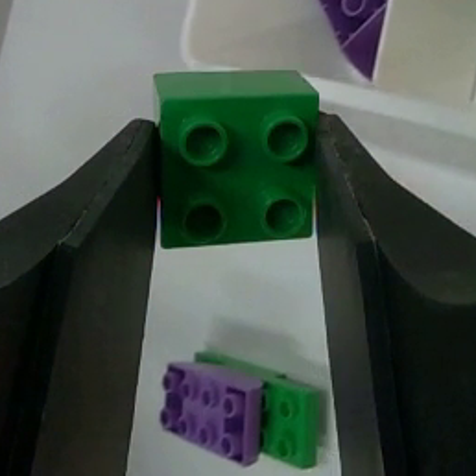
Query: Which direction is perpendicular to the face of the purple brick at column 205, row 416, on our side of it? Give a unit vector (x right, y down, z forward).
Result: (-0.75, -0.05, -0.66)
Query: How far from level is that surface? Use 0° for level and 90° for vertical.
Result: 2 degrees
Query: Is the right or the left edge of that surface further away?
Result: the left edge
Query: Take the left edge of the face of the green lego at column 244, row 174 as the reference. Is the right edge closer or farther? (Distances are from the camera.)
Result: farther
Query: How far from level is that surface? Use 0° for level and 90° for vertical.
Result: 63 degrees
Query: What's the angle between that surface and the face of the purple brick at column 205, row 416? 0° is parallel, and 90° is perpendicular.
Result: 62 degrees
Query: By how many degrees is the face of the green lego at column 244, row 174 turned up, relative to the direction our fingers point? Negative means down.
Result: 39
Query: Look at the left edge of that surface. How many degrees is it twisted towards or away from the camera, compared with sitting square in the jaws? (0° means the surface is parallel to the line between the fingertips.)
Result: towards the camera by 9 degrees
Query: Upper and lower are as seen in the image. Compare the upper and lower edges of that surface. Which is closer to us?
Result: the upper edge
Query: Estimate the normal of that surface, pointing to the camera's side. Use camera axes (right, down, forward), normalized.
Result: (0.13, 0.43, -0.89)
